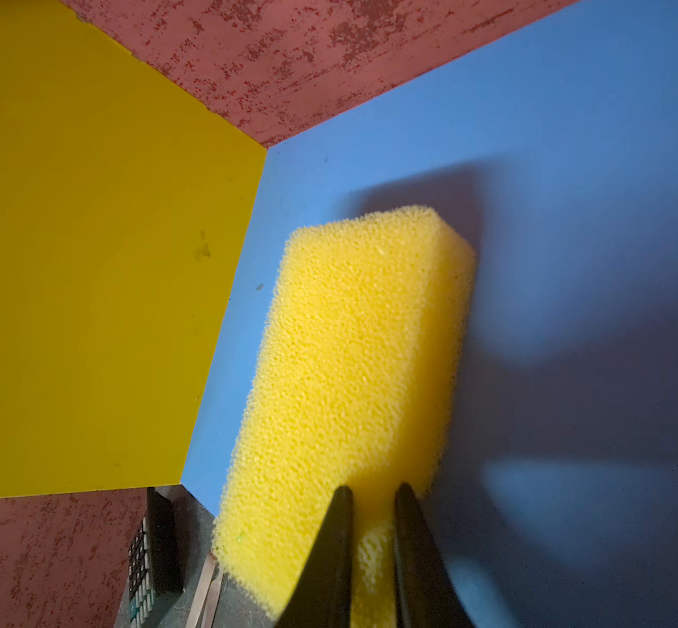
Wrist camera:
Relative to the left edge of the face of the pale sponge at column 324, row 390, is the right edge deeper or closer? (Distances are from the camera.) closer
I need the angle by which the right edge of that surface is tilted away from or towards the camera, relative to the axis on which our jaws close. 37 degrees towards the camera
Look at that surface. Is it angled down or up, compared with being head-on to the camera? up
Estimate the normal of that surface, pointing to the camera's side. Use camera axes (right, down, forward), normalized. [-0.66, -0.25, -0.71]
